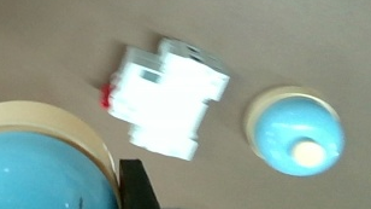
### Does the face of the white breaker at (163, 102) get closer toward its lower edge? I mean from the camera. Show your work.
Normal (right, down, forward): x=0.10, y=0.46, z=-0.88
Result: No

